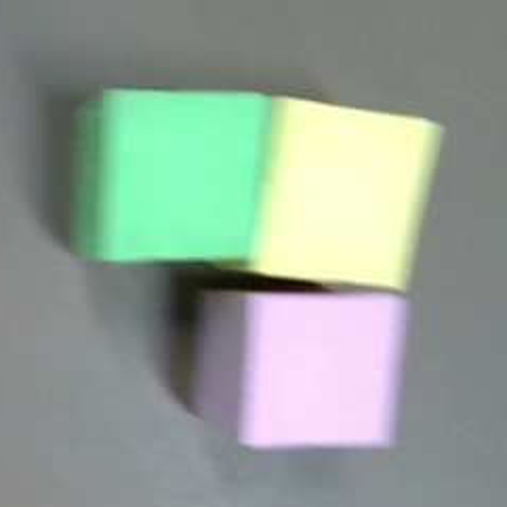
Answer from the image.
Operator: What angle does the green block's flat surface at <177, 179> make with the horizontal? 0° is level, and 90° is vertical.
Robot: 2°
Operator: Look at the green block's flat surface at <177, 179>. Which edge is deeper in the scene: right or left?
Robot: right
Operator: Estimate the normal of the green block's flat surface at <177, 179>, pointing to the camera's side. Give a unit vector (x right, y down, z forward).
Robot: [0.39, 0.03, -0.92]
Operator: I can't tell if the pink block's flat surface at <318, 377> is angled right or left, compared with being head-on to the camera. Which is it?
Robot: right
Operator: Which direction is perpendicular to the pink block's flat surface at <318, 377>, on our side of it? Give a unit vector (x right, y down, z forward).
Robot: [0.35, -0.01, -0.94]
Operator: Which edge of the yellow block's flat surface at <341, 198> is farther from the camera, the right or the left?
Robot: right
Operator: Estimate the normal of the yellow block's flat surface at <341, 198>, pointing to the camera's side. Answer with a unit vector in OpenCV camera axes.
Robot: [0.37, 0.03, -0.93]
